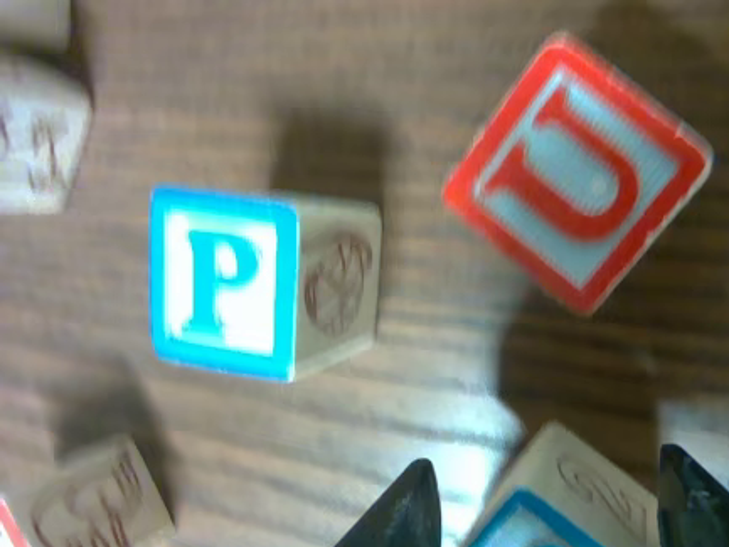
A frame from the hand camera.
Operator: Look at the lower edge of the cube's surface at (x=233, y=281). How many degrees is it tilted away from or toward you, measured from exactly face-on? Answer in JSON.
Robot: {"direction": "away", "degrees": 8}
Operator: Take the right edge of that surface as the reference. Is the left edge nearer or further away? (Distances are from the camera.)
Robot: further away
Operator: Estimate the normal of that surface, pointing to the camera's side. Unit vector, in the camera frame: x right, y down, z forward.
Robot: (-0.48, 0.10, -0.87)
